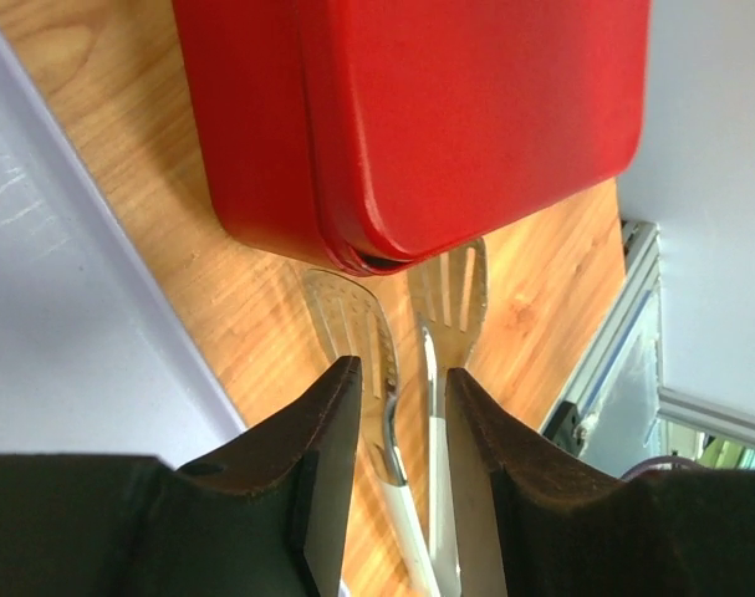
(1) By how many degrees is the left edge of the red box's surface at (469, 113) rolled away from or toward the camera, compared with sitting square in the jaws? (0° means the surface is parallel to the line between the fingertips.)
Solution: 47 deg toward
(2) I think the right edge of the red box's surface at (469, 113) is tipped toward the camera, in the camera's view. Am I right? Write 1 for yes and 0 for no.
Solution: 0
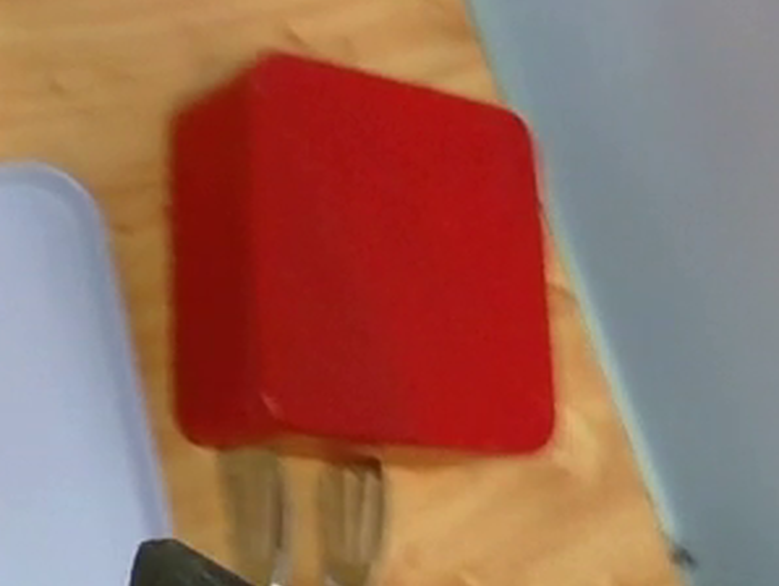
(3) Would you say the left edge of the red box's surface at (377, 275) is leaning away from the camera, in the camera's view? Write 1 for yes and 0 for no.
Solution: 0
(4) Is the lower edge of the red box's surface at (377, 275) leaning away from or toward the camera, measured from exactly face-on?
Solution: toward
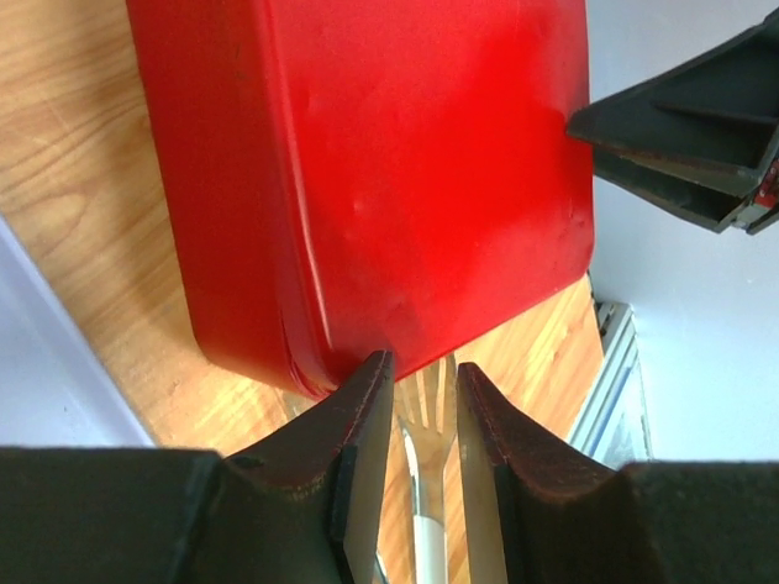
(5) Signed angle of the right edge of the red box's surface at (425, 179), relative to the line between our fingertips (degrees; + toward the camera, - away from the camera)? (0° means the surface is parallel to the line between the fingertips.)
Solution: -49
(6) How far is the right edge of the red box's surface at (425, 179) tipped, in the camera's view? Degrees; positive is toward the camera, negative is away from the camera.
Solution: -49
